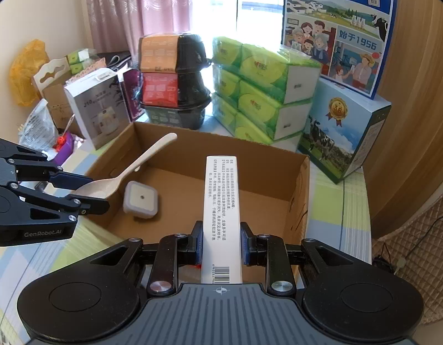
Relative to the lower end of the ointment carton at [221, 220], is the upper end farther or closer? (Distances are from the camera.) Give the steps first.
Ends: upper [221, 155]; lower [222, 283]
Axis, lower to upper (right, down, forward): [0.00, -0.82, 0.57]
Result: farther
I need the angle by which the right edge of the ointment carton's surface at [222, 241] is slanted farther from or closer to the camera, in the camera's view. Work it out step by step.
Normal (right, down, forward): [-0.01, -0.56, -0.83]
Result: 0 degrees
